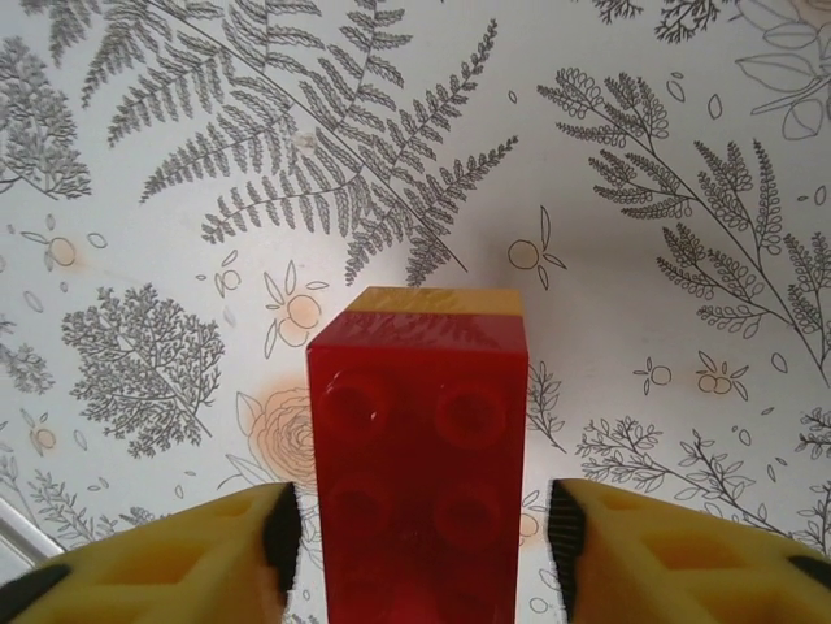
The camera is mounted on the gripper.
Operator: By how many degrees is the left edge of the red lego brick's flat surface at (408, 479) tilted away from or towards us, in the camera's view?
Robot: 7° away.
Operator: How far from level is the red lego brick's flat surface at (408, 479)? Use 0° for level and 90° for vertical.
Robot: 7°.
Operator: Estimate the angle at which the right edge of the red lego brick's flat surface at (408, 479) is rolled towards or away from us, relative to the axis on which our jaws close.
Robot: 5° towards.
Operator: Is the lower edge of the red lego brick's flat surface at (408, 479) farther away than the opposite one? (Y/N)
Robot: Y
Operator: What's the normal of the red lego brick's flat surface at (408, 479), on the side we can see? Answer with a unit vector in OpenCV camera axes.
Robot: [-0.10, 0.16, -0.98]
